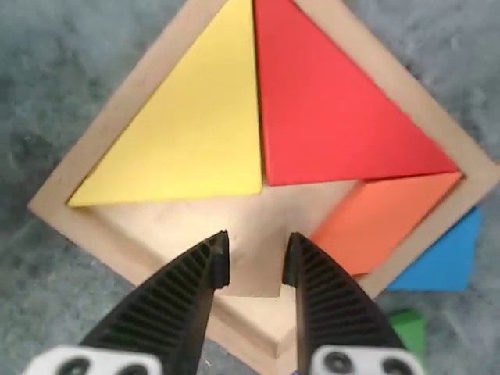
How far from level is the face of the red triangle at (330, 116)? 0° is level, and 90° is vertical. 1°
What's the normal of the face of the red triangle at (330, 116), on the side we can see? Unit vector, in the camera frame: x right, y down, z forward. x=0.02, y=0.24, z=-0.97
